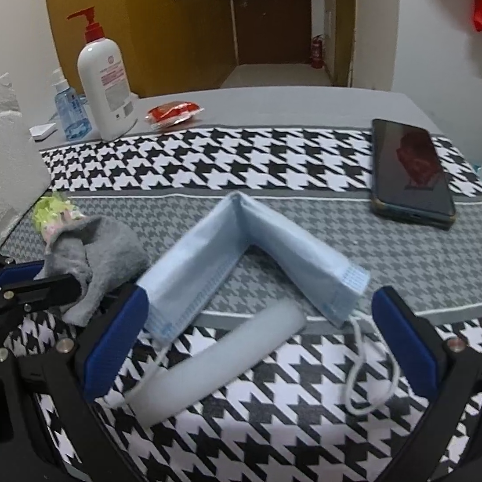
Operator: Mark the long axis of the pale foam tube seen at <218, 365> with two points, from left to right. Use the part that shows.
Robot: <132, 414> and <299, 306>
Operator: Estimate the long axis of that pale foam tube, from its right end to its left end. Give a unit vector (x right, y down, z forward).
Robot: x=-0.81, y=0.51, z=-0.29
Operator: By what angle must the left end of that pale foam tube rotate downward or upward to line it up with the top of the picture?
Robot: turn it up by 33 degrees
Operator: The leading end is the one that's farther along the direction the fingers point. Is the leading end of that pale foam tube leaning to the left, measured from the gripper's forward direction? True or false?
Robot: false
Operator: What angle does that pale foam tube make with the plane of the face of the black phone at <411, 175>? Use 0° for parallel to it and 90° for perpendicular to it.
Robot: 0 degrees
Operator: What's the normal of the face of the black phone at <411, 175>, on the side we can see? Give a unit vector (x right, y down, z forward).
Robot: x=-0.13, y=-0.63, z=-0.77
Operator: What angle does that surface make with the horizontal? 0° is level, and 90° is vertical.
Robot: 1 degree
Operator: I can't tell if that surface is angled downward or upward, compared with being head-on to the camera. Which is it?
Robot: up
